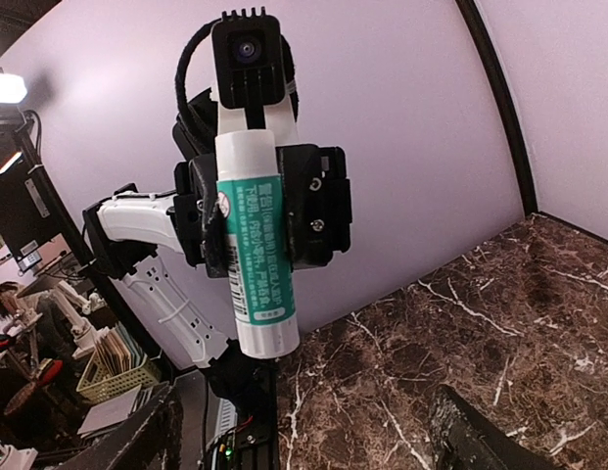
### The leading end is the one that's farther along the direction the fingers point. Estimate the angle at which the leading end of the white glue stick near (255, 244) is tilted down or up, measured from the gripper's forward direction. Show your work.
Ends: upper (241, 130); lower (273, 358)
Axis, lower to upper (right, down, forward): [-0.11, -0.98, -0.14]
Fingers: [0.00, -0.43, 0.90]
Result: Up by 73 degrees.

